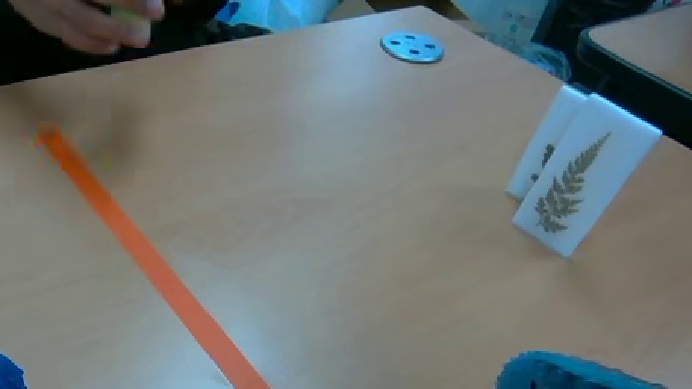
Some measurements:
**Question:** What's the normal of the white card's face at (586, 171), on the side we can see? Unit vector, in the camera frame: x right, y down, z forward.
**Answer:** [-0.64, 0.25, -0.73]

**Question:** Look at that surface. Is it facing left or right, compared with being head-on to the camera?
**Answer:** Left

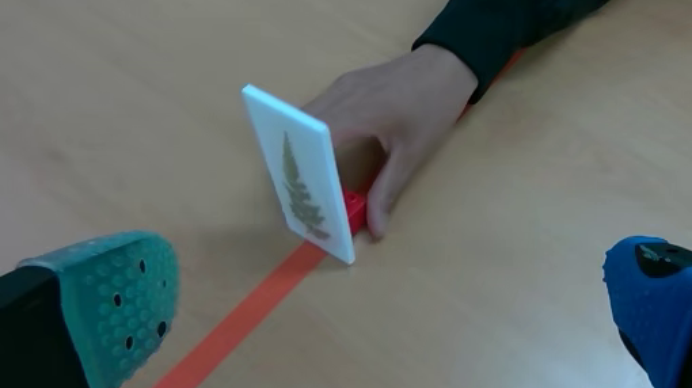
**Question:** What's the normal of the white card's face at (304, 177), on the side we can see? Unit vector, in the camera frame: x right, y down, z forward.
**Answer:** [-0.63, 0.62, -0.47]

